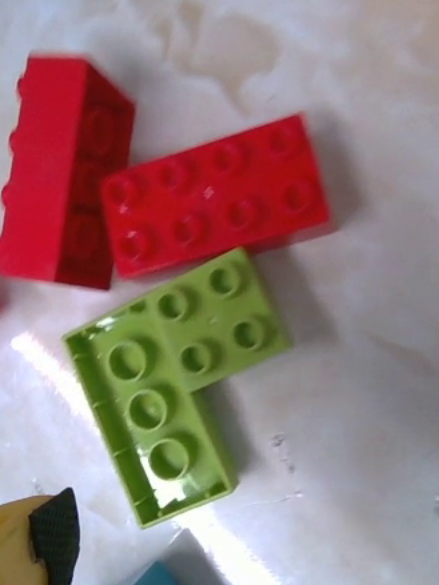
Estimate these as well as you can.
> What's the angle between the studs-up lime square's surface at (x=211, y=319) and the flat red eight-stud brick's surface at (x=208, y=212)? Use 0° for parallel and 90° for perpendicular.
2 deg.
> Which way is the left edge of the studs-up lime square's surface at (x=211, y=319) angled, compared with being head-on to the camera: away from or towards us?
Away from us.
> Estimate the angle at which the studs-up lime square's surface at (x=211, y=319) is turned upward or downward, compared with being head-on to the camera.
Upward by 2 deg.
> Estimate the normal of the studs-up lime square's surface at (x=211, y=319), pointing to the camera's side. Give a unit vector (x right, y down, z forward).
x=-0.22, y=-0.08, z=-0.97
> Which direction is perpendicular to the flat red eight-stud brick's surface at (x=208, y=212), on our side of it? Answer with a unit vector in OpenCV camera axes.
x=-0.24, y=-0.07, z=-0.97
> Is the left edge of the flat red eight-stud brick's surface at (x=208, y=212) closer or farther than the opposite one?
Farther.
